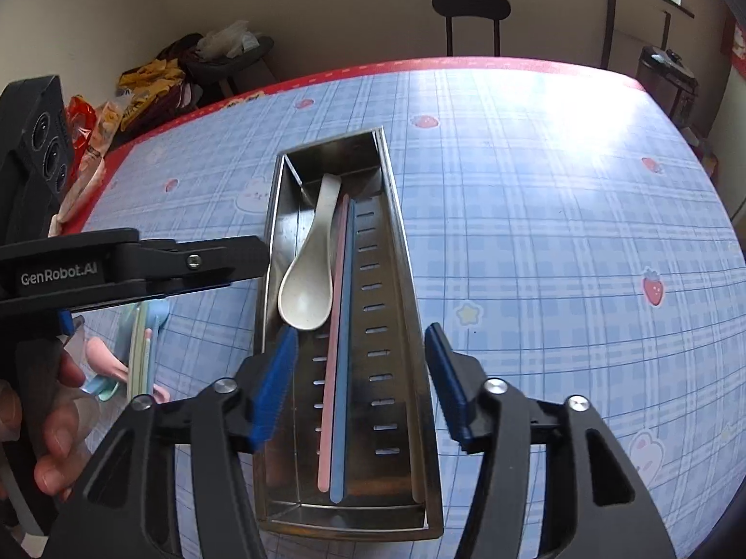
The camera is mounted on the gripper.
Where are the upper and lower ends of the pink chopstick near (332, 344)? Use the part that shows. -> (345, 195) and (323, 492)
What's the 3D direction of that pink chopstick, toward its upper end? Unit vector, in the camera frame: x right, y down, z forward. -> [0.02, -0.90, 0.44]
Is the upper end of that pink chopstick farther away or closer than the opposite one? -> farther away
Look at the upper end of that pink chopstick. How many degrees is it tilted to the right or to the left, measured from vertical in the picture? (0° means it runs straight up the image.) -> 4° to the right
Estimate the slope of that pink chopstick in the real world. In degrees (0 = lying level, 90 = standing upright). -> 1°
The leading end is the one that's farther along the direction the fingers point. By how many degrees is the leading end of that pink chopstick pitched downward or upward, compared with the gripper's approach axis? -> 44° upward
